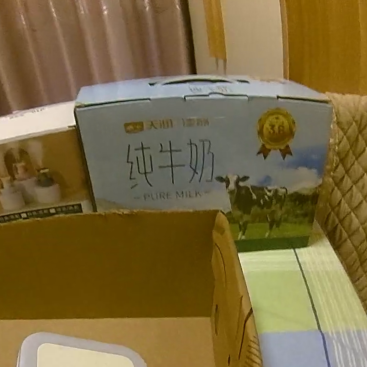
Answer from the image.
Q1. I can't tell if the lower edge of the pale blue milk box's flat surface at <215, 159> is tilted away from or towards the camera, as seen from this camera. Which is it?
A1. Away from the camera.

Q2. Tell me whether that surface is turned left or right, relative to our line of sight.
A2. Right.

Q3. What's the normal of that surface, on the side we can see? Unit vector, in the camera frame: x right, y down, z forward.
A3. (0.19, 0.44, -0.88)

